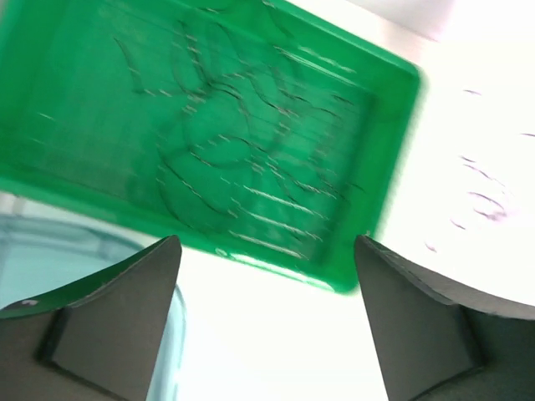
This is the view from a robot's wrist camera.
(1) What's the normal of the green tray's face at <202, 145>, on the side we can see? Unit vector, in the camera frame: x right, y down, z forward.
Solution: (0.21, -0.02, -0.98)
